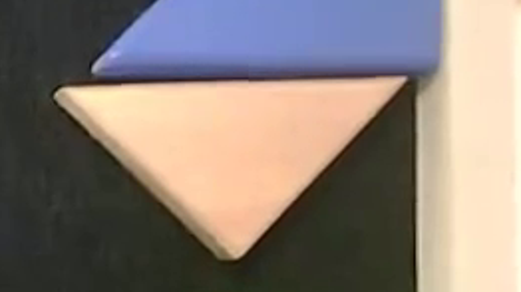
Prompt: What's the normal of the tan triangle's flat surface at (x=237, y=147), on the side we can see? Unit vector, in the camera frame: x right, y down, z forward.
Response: [0.34, -0.12, -0.93]

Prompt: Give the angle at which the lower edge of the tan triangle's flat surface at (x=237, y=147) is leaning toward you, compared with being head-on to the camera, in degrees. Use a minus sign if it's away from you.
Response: 7

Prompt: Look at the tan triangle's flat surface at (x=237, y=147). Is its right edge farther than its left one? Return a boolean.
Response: true

